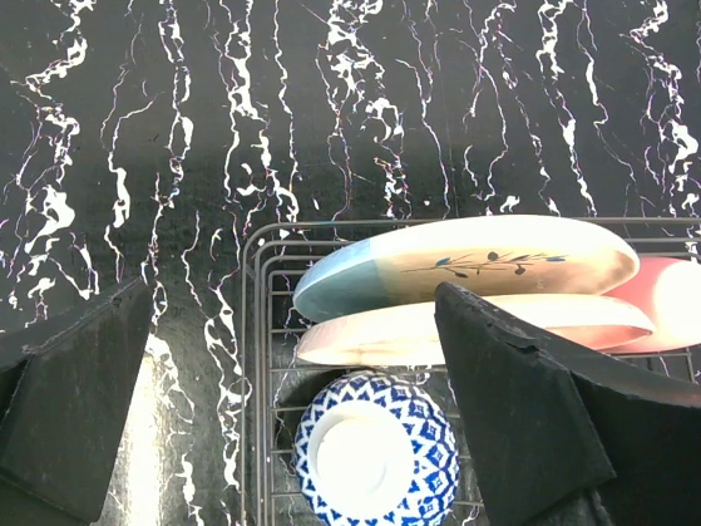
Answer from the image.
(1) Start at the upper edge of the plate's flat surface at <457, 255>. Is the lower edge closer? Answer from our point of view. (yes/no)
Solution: No.
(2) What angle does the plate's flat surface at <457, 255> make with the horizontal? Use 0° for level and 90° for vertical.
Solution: 75°.
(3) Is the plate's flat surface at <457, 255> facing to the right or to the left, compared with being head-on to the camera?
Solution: Right.
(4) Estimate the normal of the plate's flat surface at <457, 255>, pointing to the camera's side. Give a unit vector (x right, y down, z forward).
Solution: x=0.09, y=0.91, z=-0.40
